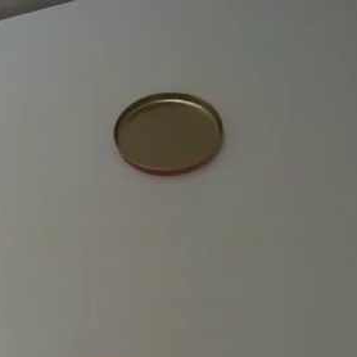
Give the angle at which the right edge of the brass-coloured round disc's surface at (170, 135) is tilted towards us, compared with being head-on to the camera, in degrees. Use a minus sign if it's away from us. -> 2
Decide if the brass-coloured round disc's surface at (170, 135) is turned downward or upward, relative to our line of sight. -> Upward
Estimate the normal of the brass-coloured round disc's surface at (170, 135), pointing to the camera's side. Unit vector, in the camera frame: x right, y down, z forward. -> x=0.00, y=-0.64, z=-0.77
